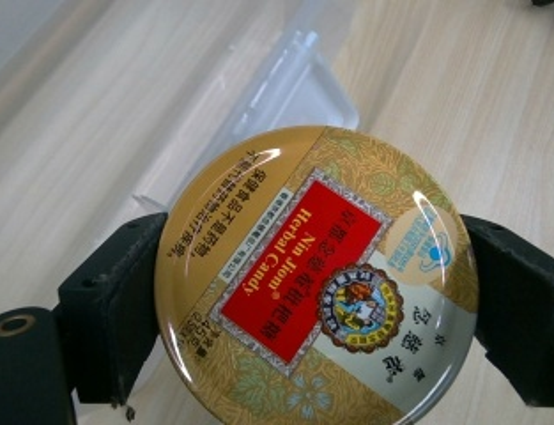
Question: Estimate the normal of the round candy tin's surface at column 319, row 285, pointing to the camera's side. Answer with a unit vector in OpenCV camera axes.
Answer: (0.01, -0.19, -0.98)

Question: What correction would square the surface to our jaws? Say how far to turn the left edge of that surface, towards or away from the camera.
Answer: 0 degrees

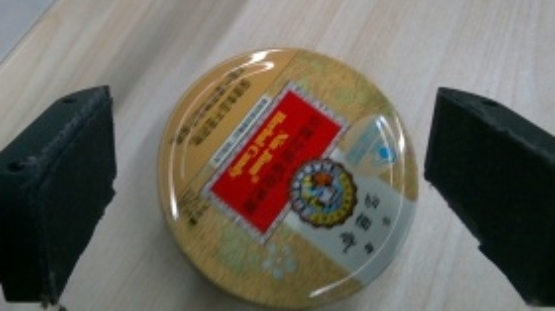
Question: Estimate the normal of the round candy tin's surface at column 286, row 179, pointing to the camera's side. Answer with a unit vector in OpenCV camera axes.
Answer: (0.10, -0.21, -0.97)

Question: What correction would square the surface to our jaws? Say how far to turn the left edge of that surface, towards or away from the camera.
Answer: 0 degrees

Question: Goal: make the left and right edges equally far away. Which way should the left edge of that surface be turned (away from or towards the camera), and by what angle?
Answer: turn it 7 degrees away from the camera

